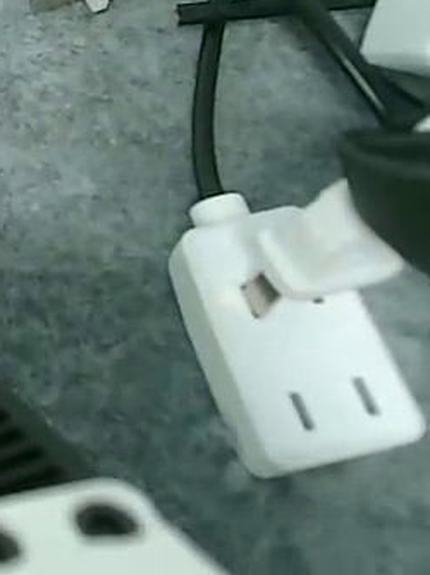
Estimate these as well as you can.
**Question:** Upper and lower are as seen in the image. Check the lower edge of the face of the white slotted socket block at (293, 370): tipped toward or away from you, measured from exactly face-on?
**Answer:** toward

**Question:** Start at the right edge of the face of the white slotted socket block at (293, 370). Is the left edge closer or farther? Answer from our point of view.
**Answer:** closer

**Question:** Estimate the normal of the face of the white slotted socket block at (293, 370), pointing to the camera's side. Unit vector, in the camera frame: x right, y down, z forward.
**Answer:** x=0.27, y=-0.31, z=-0.91

